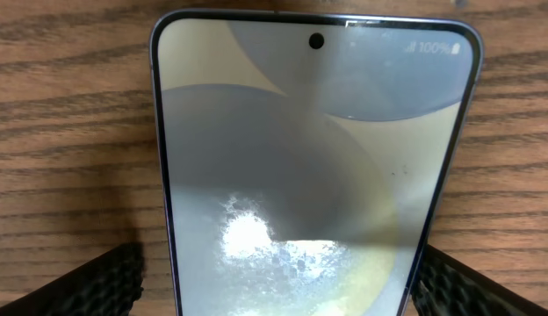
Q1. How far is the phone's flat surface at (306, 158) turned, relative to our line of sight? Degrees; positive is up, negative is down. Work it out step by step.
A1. Normal (right, down, forward): (0.00, 0.39, -0.92)
Result: -23

